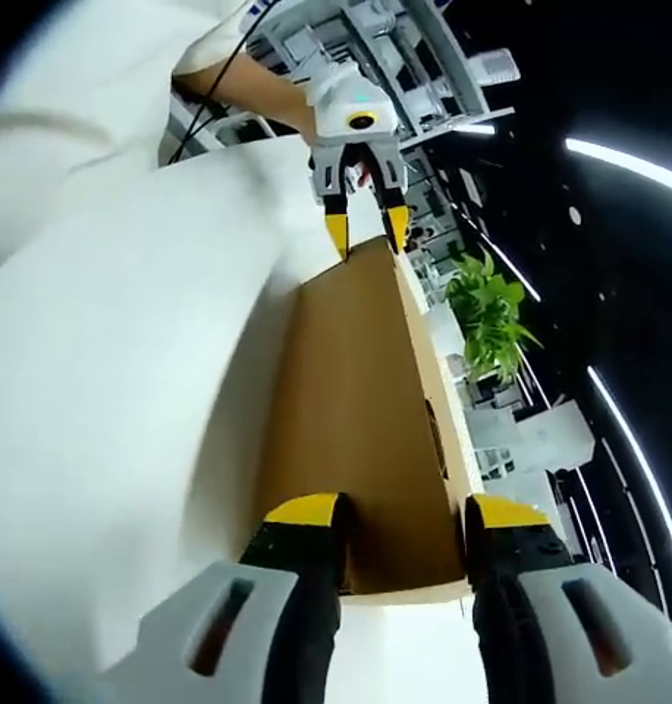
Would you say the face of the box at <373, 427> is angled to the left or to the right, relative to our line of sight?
to the left
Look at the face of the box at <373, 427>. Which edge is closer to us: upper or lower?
the lower edge
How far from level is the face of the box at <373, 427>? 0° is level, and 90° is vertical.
86 degrees
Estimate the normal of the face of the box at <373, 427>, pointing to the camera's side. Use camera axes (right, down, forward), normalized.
(-0.60, -0.62, -0.50)
